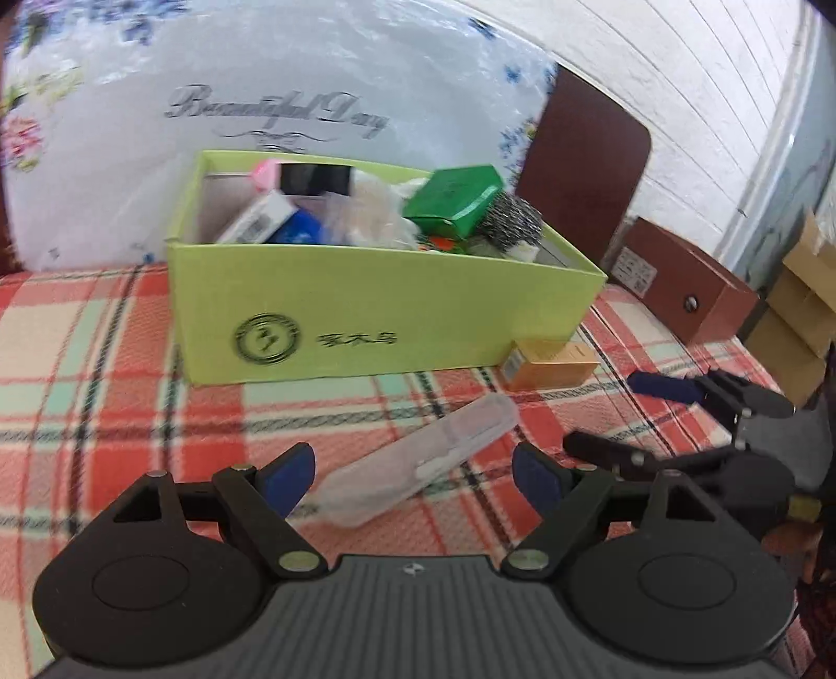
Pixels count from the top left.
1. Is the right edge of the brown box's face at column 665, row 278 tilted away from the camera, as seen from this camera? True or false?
False
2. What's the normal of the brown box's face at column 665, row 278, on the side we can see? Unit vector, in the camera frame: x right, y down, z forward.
x=-0.87, y=0.05, z=-0.49
